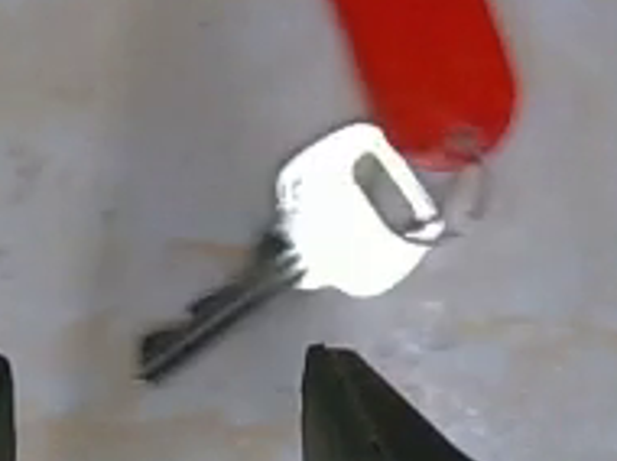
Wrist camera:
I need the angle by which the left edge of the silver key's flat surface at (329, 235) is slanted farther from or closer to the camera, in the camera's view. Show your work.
Normal (right, down, forward): (0.10, 0.12, -0.99)
Result: Closer to the camera by 7°
